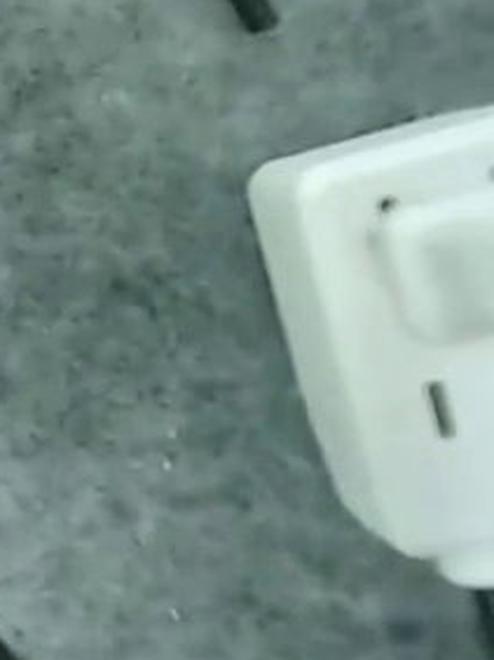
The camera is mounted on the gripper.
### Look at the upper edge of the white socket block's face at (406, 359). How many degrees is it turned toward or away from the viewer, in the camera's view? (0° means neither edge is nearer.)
Toward the viewer by 15 deg

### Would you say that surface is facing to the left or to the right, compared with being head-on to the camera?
To the right

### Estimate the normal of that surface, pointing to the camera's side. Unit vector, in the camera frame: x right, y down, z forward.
[0.16, 0.22, -0.96]

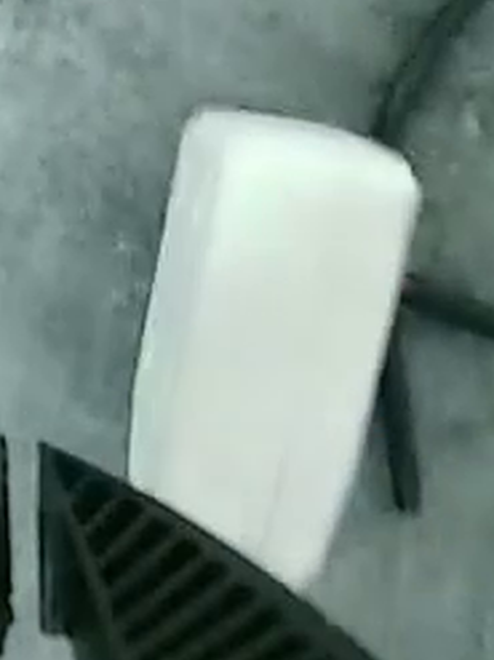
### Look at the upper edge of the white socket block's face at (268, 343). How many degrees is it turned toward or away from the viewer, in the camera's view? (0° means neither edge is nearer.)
Toward the viewer by 9 deg

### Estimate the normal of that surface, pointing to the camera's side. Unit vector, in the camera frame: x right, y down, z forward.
[0.15, 0.15, -0.98]

